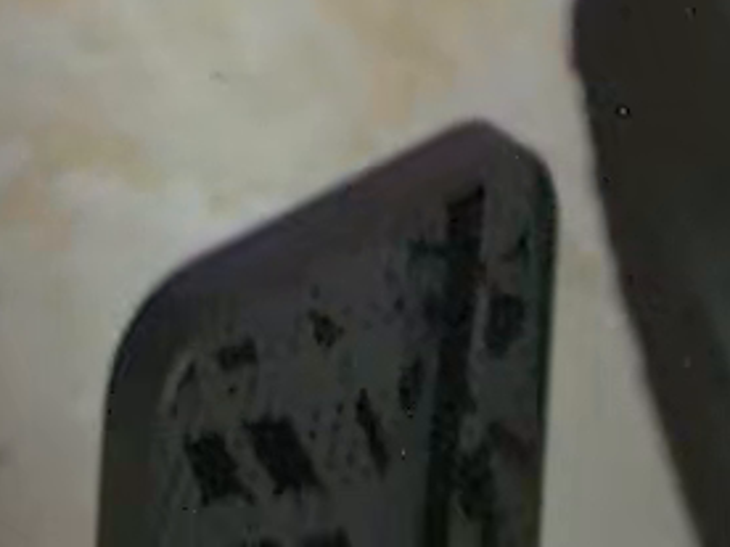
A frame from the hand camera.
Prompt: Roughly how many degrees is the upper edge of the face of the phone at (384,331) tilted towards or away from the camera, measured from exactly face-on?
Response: Towards by 7°

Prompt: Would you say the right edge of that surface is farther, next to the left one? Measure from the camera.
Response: Yes

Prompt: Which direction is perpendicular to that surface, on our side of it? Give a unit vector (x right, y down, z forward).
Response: x=0.72, y=0.07, z=-0.69

